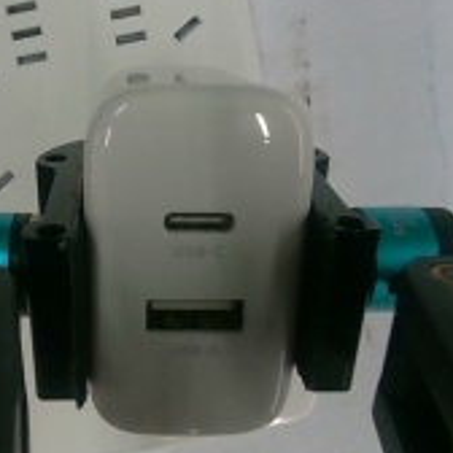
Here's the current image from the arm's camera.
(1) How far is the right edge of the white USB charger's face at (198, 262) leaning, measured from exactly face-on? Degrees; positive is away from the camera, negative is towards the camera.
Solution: 6
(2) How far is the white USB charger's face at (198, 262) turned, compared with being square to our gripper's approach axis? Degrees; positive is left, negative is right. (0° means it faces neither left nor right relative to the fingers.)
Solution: 1
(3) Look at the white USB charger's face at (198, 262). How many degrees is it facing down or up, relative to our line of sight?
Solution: Down by 19°
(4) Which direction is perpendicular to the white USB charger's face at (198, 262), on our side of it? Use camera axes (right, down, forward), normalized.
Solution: [0.15, 0.26, -0.95]
